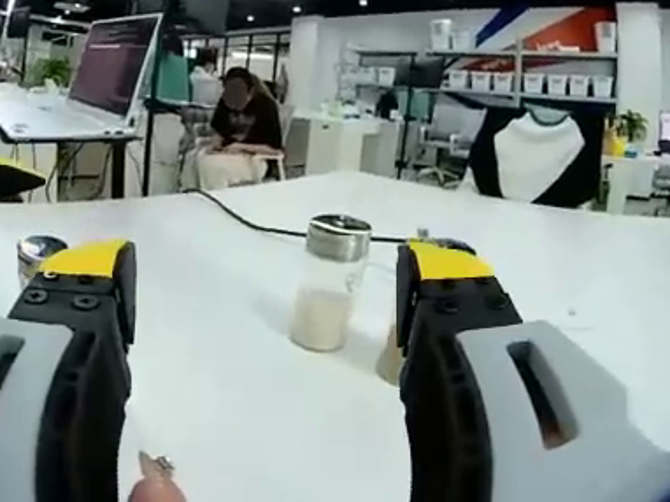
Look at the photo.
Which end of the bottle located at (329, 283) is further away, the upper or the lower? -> the lower end
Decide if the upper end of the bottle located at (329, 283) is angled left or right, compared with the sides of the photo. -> right
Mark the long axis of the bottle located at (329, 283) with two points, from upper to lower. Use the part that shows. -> (345, 216) and (309, 349)
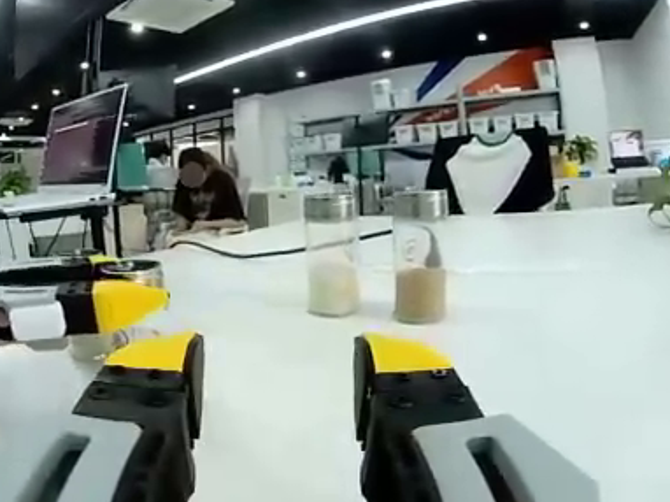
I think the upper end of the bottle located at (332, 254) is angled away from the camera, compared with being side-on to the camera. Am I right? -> no
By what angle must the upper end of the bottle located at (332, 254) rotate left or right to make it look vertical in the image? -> turn it 3° right
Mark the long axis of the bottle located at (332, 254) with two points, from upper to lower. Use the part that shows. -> (329, 192) and (335, 316)
